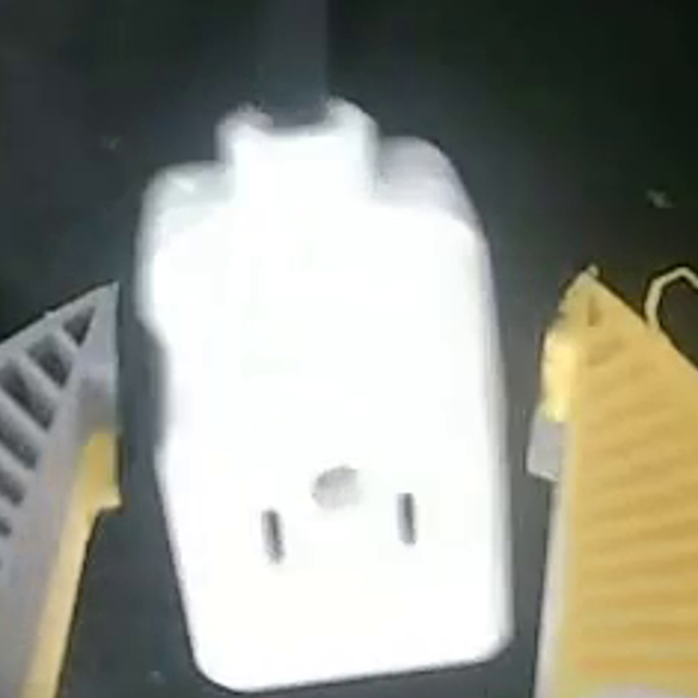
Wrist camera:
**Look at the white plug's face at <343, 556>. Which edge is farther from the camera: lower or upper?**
The lower edge

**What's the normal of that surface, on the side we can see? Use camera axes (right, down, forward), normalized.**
x=0.08, y=0.50, z=-0.86

